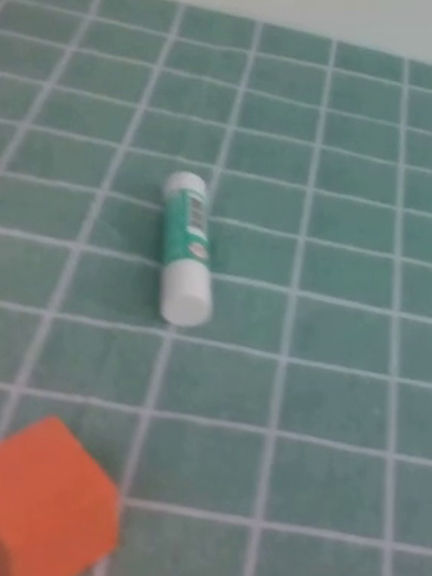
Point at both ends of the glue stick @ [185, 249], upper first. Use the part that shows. [185, 172] and [185, 325]
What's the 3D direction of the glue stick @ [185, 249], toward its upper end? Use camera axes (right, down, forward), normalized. x=-0.02, y=-0.71, z=0.70
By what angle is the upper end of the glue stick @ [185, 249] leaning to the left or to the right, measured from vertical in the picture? 0°
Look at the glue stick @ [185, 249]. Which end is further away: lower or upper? the upper end
